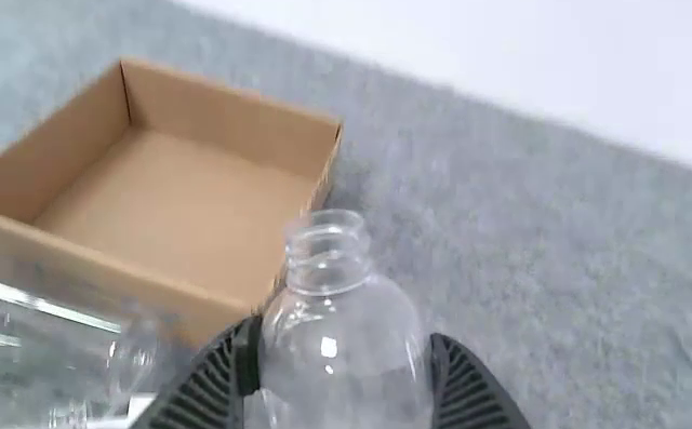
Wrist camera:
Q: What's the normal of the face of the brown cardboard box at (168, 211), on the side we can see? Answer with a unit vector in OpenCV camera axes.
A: x=0.14, y=-0.69, z=-0.71
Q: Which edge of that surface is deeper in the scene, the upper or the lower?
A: upper
